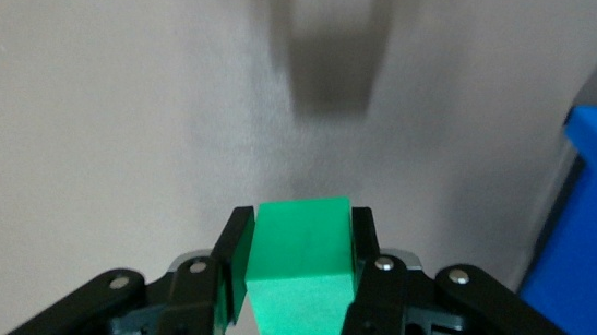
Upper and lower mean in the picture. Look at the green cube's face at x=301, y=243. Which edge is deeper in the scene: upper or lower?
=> Upper.
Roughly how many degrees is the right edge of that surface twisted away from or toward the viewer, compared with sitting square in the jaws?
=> 3 degrees toward.
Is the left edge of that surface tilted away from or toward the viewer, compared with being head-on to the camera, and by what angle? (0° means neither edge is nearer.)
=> 8 degrees away.
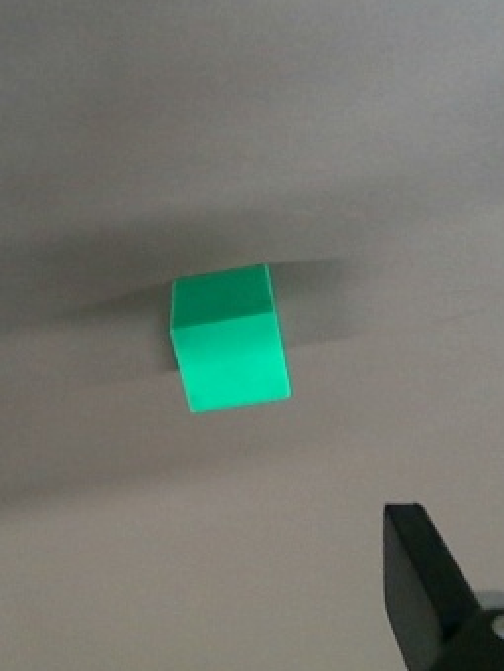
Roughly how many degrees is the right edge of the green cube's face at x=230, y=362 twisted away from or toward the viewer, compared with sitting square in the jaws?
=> 4 degrees toward.
